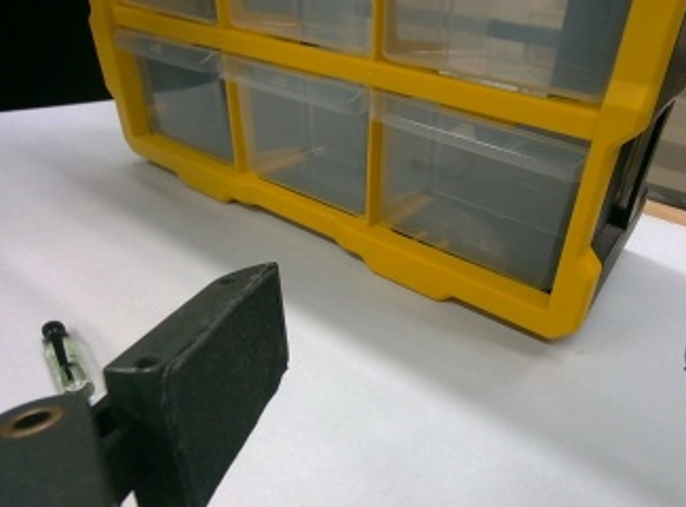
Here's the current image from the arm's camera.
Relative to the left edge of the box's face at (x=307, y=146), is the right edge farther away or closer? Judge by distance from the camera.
Closer.
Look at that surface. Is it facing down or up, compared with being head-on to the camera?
Down.
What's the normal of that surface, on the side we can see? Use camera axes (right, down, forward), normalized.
(-0.67, 0.38, -0.63)
